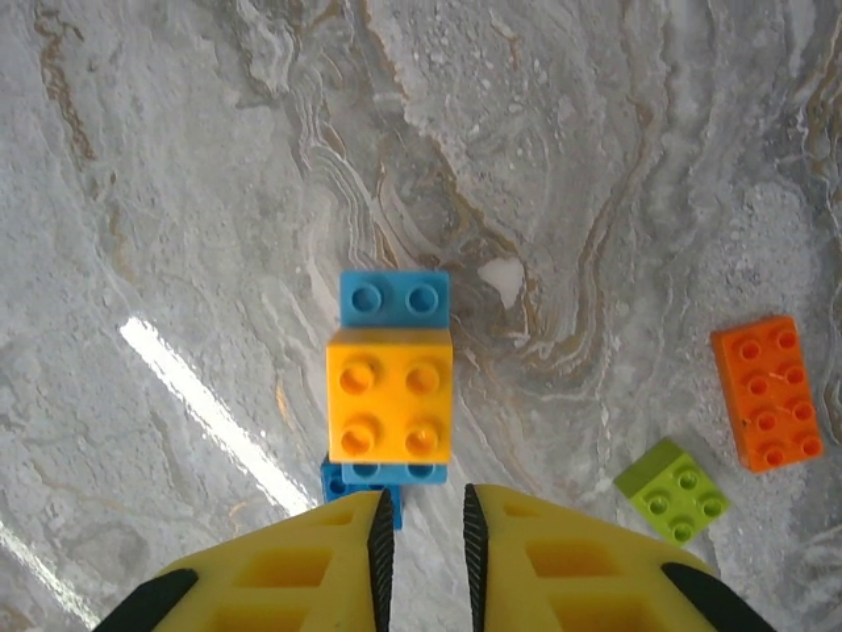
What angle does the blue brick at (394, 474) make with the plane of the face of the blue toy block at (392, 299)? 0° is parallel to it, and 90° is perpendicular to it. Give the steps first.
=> Ends: left (341, 473); right (446, 474)
Axis, right to left (right, down, forward): (-0.99, 0.04, 0.14)
Other normal: (-0.02, -0.02, -1.00)
Result: 7°
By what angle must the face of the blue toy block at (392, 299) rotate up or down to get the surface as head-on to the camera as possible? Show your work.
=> Normal (right, down, forward): (-0.02, -0.02, -1.00)
Result: turn it down by 3°
